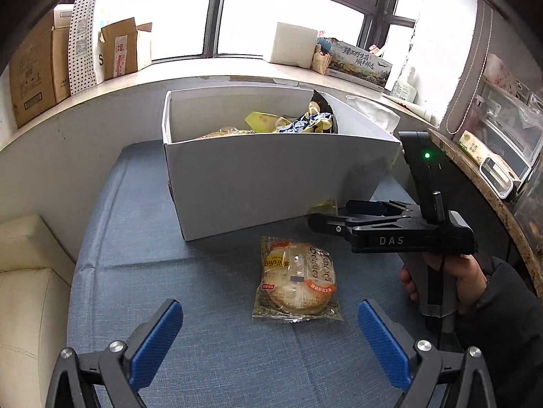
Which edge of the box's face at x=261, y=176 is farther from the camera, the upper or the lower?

lower

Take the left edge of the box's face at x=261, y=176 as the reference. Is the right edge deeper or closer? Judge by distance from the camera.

deeper

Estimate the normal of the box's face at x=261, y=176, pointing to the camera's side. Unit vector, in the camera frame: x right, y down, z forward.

[0.38, 0.67, -0.63]

